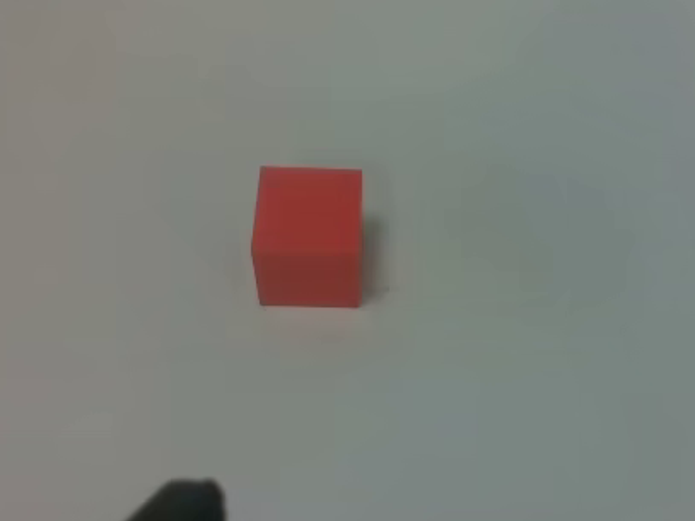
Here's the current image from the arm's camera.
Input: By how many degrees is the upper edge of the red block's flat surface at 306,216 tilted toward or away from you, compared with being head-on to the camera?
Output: 38 degrees away from me
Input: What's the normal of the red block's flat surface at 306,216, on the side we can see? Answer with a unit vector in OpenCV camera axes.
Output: x=0.03, y=-0.58, z=-0.81
